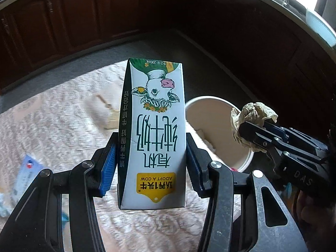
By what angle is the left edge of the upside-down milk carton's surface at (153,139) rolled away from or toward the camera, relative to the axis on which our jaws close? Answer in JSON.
{"direction": "toward", "degrees": 4}
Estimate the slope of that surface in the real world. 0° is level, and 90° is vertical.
17 degrees.
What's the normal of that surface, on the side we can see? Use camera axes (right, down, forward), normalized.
x=0.19, y=-0.18, z=-0.97
